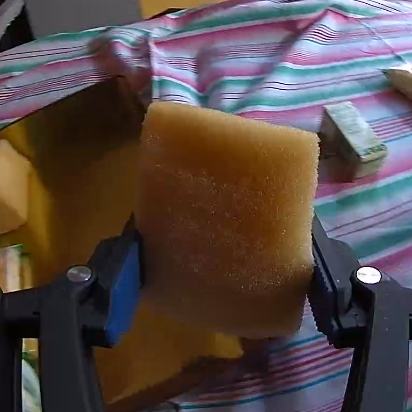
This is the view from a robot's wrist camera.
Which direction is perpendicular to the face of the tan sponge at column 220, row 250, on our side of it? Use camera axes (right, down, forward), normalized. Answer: x=-0.31, y=0.32, z=-0.90
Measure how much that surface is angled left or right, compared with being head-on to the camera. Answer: Left by 17°.
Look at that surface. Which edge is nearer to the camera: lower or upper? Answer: Upper.
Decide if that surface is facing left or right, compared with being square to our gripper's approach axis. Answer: Left.
